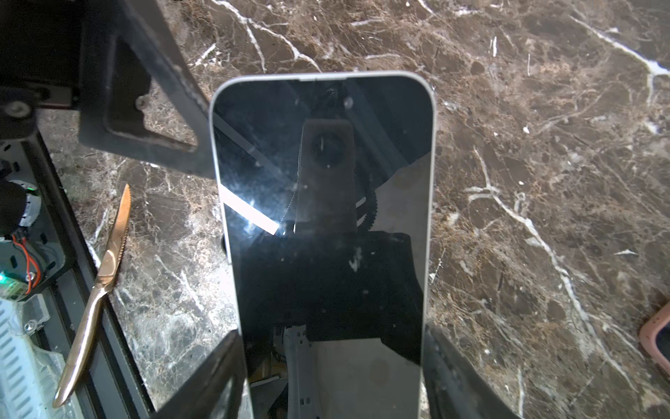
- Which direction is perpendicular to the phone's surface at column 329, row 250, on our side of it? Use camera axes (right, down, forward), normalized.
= [0.01, 0.20, -0.98]
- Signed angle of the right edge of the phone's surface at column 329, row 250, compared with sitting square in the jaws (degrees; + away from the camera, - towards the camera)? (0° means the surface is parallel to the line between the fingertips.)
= 0
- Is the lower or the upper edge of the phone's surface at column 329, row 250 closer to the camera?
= Upper.
